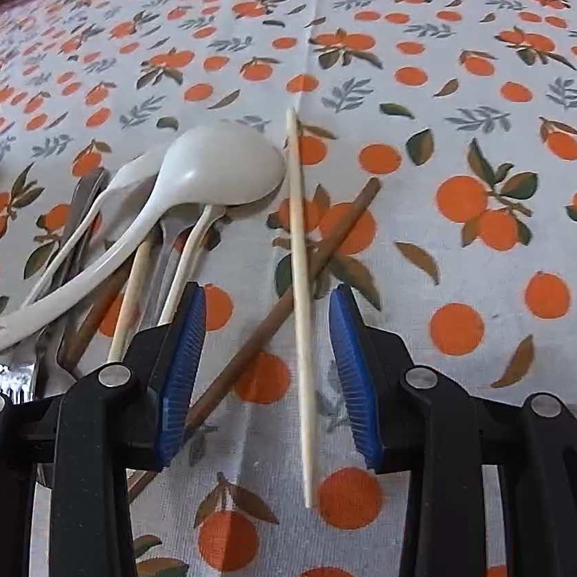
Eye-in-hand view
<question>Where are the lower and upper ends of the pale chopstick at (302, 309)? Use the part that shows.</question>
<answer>(310, 508) and (289, 107)</answer>
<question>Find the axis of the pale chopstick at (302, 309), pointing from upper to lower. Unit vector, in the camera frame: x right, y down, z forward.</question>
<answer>(0.03, 0.88, -0.46)</answer>
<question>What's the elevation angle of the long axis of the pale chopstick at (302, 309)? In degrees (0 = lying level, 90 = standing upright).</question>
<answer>2 degrees</answer>
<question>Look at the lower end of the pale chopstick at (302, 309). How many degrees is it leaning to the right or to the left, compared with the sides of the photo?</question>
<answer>to the right by 3 degrees</answer>
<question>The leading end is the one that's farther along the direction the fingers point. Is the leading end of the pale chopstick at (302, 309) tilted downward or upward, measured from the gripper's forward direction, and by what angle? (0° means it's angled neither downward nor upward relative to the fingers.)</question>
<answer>upward by 35 degrees</answer>
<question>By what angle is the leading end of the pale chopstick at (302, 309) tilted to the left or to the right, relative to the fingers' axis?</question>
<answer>0 degrees</answer>
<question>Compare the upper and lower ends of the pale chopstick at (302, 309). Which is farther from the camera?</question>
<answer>the upper end</answer>
